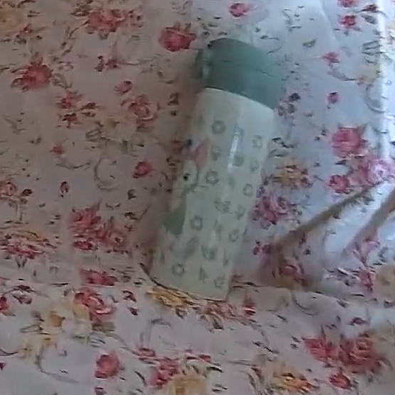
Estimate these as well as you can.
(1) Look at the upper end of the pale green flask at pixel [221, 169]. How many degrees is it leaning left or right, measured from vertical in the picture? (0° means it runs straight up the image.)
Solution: right by 15 degrees
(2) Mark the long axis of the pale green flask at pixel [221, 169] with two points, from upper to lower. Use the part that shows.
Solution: [251, 43] and [182, 293]
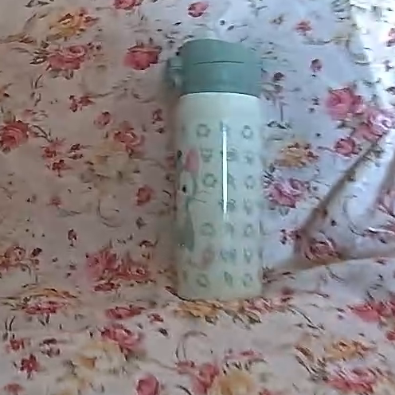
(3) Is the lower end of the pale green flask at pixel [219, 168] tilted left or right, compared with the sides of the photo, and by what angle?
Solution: right by 1 degree
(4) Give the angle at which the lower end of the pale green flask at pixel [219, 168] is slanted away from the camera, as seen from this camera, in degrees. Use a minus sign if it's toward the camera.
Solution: -3
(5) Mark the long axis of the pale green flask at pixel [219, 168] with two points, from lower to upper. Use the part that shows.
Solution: [220, 300] and [213, 38]
